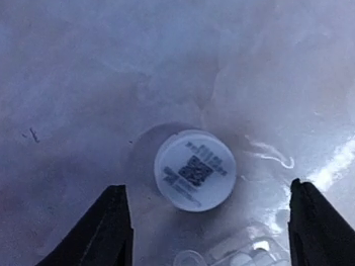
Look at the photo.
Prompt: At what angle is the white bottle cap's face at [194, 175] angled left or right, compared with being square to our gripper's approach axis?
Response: 13 degrees right.

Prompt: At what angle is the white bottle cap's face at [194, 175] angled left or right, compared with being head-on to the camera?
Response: 8 degrees right.

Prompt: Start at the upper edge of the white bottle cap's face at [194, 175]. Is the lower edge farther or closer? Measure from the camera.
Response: Farther.

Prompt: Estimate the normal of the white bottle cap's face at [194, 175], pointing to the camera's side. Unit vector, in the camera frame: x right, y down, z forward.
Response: x=0.10, y=0.11, z=-0.99

